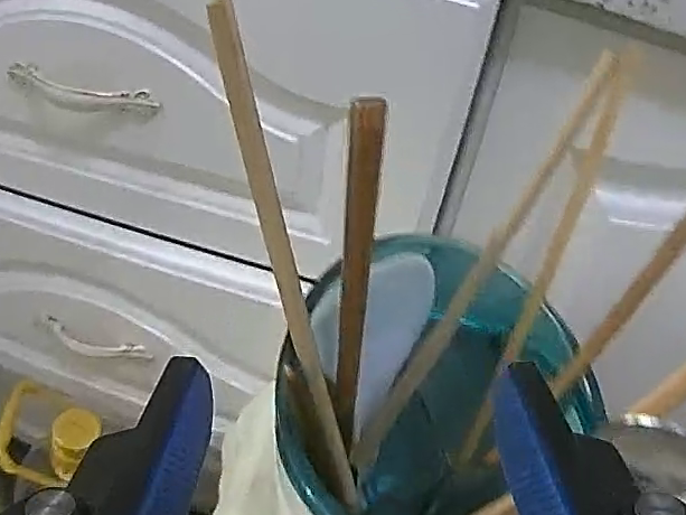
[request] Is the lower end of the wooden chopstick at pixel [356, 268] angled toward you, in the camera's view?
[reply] no
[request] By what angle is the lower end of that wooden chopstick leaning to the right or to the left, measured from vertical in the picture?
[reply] to the left by 5 deg
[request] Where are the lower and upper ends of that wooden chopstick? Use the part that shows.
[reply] [342, 438] and [369, 97]
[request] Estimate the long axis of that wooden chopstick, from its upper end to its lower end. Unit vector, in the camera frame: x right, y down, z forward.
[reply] x=-0.06, y=0.87, z=0.49
